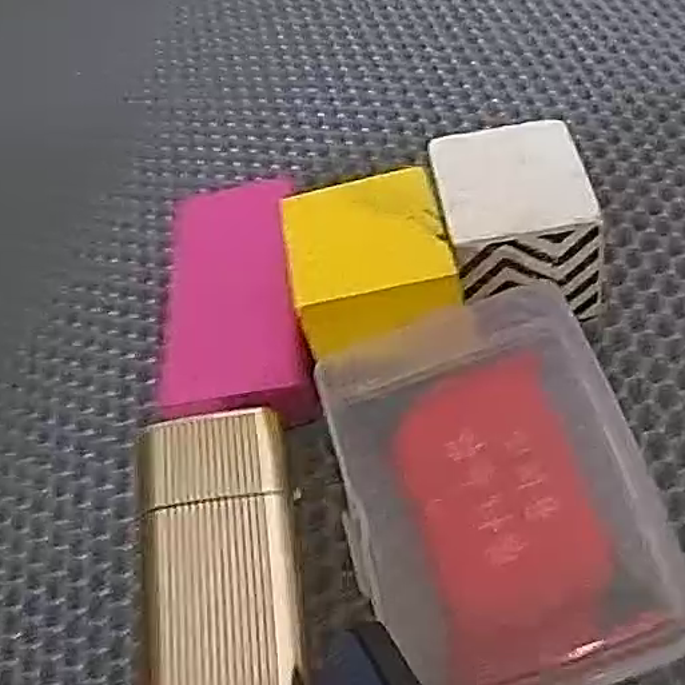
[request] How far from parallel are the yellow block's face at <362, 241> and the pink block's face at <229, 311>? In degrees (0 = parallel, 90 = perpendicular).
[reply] 2°.
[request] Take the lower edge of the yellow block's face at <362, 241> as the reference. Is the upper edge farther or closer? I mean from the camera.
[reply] Farther.
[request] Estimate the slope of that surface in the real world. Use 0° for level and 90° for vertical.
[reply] 4°.
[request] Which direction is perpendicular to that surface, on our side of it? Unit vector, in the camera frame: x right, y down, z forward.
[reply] [-0.26, -0.60, -0.75]
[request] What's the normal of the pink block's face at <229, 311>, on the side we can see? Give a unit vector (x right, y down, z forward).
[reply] [-0.24, -0.58, -0.78]
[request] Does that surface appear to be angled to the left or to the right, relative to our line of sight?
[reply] Left.
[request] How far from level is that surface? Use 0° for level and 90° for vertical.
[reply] 2°.
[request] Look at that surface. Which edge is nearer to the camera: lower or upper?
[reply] Lower.
